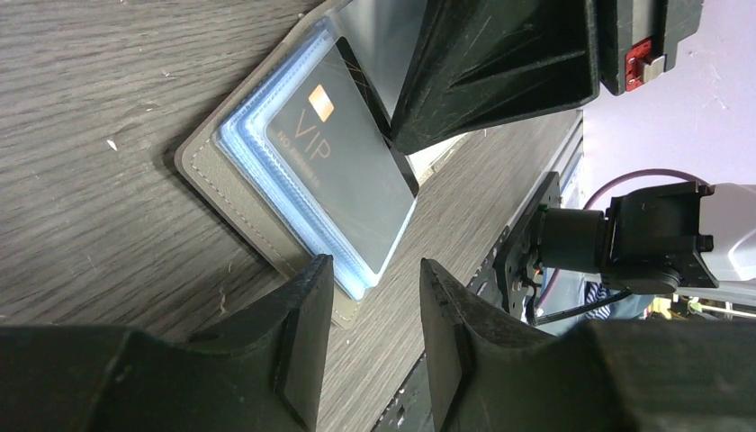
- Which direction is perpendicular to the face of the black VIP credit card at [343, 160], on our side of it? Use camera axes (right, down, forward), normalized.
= [0.80, 0.06, -0.59]
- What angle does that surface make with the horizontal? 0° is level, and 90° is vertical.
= 1°.
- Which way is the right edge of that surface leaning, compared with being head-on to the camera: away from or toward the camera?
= Away from the camera.
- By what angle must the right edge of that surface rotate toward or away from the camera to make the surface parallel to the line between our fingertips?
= Turn it toward the camera by 54°.
